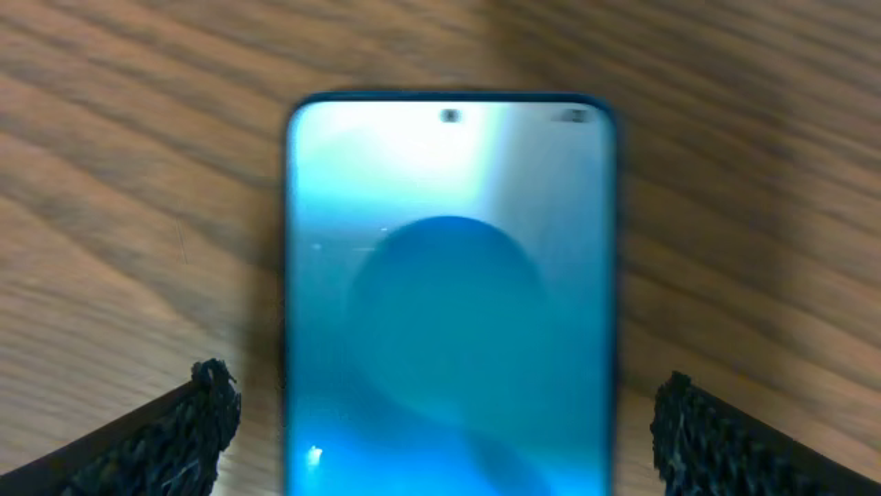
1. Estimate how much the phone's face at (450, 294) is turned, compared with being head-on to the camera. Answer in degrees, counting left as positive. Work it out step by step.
Normal (right, down, forward): (0.02, -0.01, -1.00)
Result: -2
